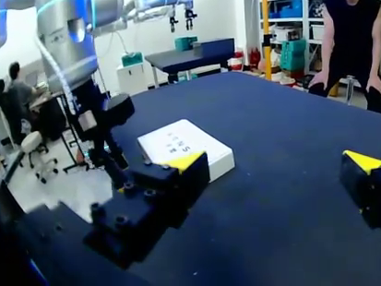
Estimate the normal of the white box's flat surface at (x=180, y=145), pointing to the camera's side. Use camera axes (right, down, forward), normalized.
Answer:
[-0.23, -0.81, -0.53]
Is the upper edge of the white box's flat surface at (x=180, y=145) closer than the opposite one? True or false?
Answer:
False.
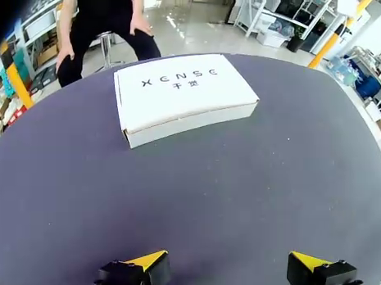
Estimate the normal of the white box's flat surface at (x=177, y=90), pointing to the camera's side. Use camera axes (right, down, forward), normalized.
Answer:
[0.10, -0.52, -0.85]
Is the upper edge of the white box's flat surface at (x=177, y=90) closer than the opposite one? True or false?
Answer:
False.
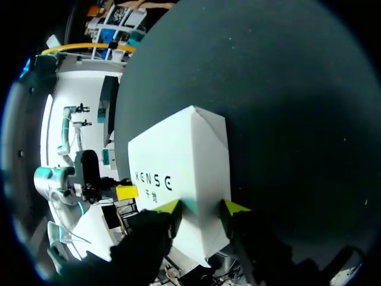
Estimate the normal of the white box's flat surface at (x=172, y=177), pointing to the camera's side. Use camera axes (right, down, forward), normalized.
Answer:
[-0.73, 0.03, -0.68]
